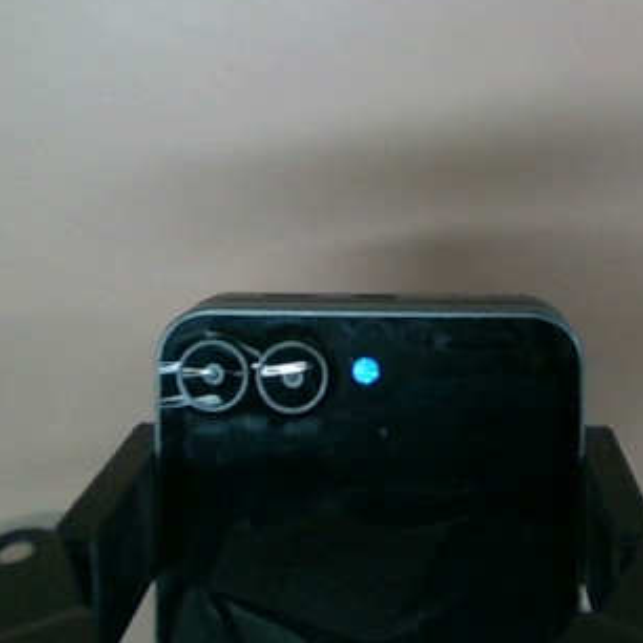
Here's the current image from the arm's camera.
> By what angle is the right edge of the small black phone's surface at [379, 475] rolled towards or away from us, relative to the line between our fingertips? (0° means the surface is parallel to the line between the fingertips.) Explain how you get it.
Normal (right, down, forward): x=-0.11, y=0.15, z=-0.98
Line between the fingertips: x=0.99, y=-0.01, z=-0.13
Result: 1° away
